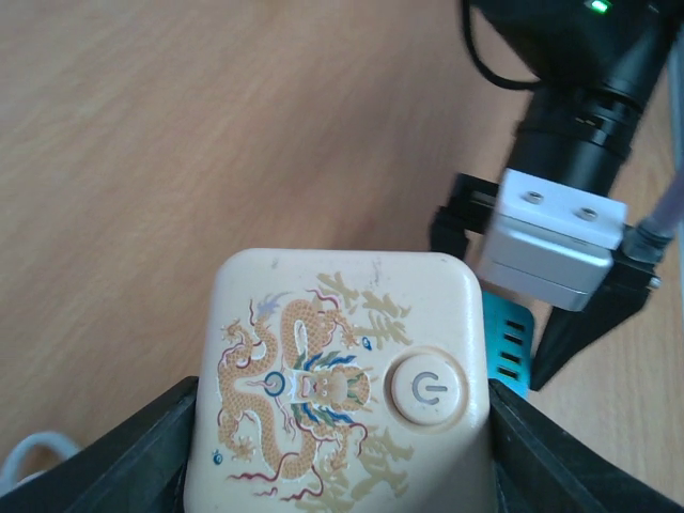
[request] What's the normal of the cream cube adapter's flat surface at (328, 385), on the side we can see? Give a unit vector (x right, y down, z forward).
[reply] (-0.02, -0.33, -0.94)
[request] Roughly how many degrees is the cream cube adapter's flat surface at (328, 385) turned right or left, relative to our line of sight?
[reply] left by 3°
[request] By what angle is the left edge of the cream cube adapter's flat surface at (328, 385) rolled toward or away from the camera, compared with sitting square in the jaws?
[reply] away by 1°
